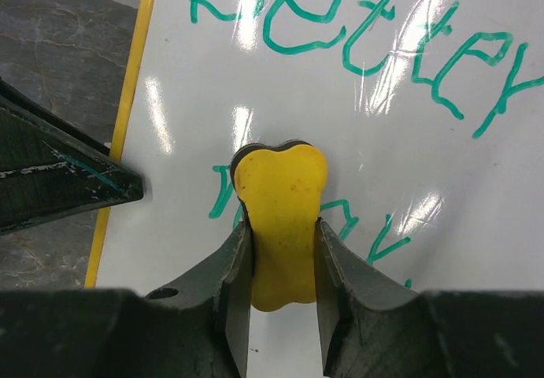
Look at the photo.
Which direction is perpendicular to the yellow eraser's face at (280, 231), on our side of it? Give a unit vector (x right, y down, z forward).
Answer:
[0.16, 0.20, -0.97]
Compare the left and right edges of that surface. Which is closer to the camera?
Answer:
The left edge
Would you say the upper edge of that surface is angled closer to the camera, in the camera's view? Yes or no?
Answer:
Yes
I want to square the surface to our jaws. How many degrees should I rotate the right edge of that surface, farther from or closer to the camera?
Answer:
Turn it closer to the camera by 12°
